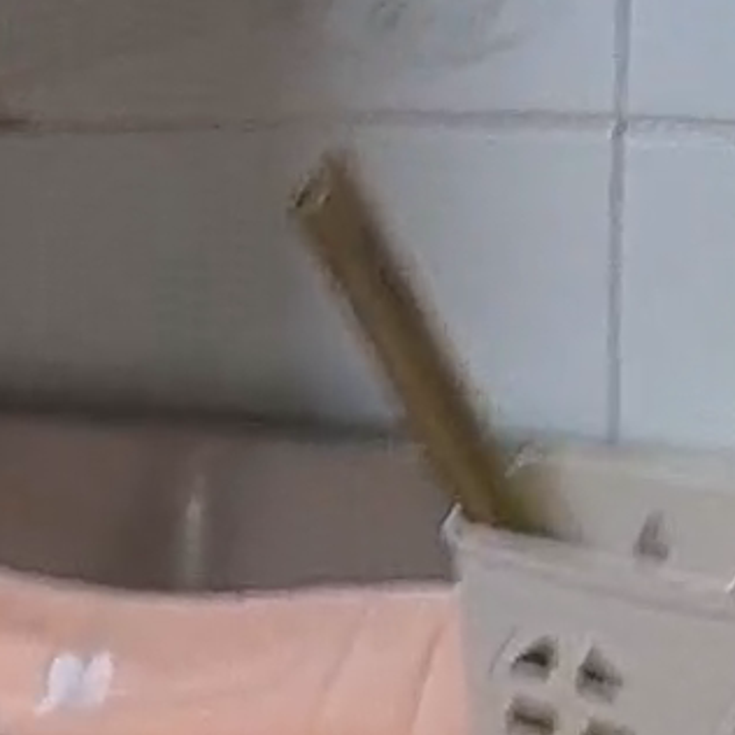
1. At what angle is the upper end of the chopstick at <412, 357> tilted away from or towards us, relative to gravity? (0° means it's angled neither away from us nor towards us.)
Towards us by 6 degrees
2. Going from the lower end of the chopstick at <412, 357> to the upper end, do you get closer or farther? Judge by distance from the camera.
Closer
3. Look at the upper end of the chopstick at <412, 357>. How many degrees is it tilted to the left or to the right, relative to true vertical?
To the left by 24 degrees
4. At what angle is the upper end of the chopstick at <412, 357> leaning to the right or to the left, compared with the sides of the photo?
To the left by 28 degrees
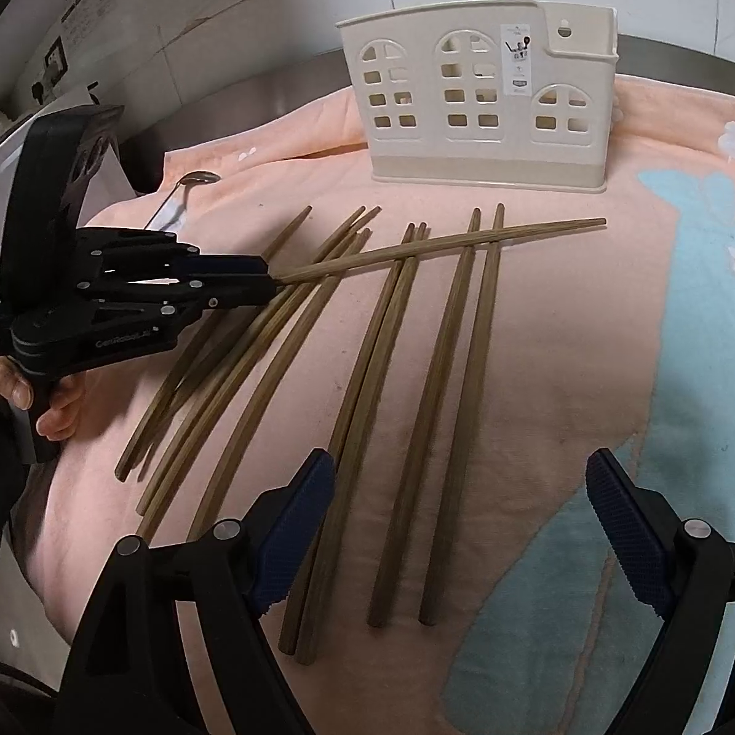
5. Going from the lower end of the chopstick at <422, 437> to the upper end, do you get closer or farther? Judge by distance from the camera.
Farther
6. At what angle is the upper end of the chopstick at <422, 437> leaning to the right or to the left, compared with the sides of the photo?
To the right by 14 degrees
